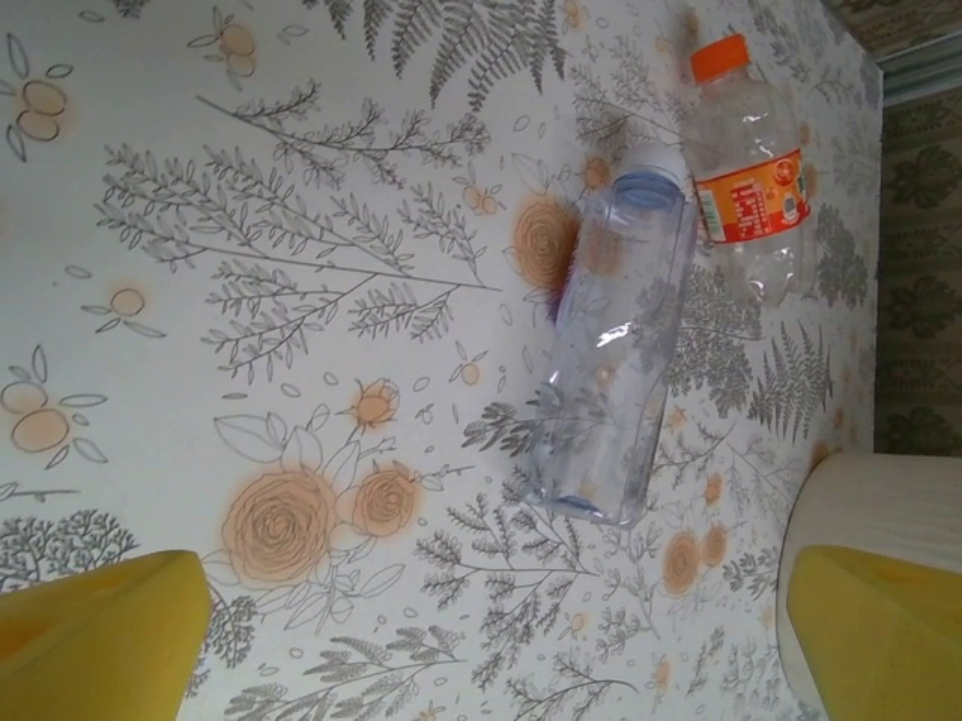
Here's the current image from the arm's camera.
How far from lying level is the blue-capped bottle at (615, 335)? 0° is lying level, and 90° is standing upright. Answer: 0°
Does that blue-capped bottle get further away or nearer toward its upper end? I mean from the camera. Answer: further away
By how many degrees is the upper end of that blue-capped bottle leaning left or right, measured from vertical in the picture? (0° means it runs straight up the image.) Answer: right by 12°
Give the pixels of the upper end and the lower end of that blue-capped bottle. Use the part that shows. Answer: (657, 145) and (575, 516)
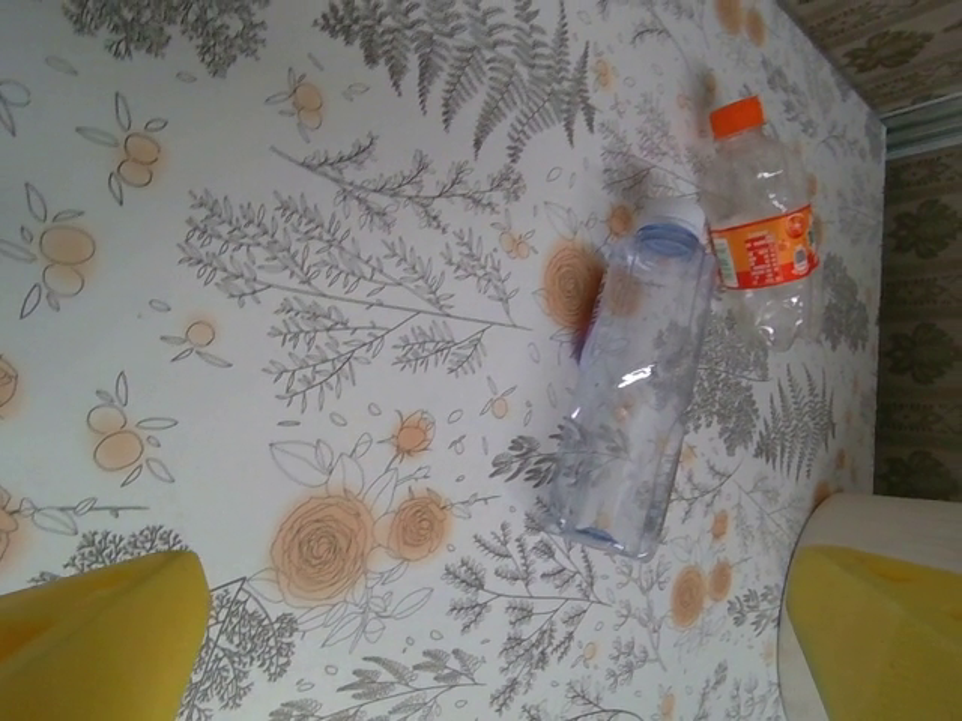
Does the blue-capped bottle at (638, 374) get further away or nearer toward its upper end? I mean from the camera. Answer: further away
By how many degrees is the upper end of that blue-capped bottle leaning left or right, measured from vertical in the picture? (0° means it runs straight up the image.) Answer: right by 13°
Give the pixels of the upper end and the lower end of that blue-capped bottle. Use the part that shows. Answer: (677, 198) and (598, 547)
